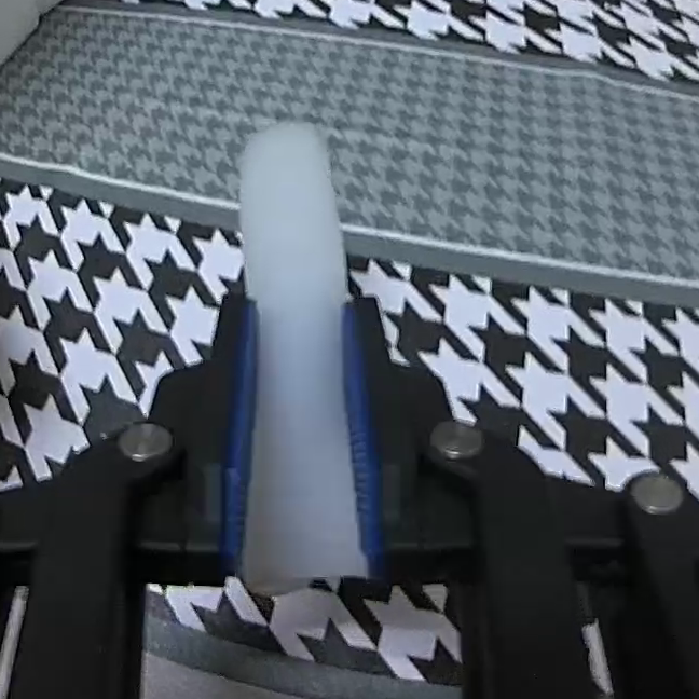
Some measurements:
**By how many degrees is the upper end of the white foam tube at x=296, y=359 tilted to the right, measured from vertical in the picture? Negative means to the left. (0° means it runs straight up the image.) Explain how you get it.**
Ends: upper x=287, y=125; lower x=306, y=589
Result: -2

